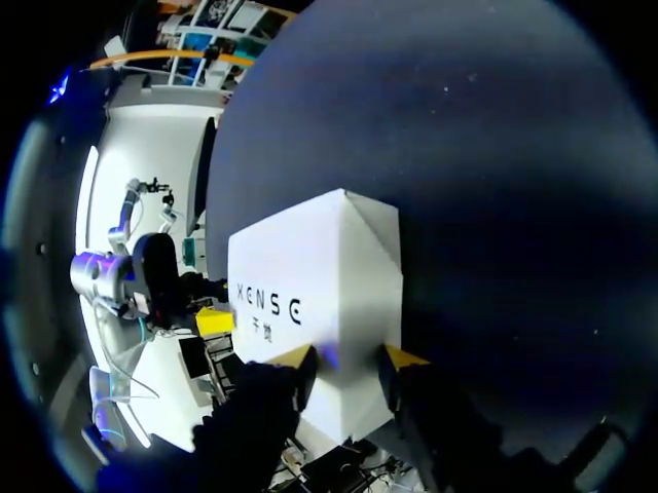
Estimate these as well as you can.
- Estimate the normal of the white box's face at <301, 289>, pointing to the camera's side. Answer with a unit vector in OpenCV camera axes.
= x=-0.76, y=-0.04, z=-0.65
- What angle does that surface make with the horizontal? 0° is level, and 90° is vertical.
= 3 degrees
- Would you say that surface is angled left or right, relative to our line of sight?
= left
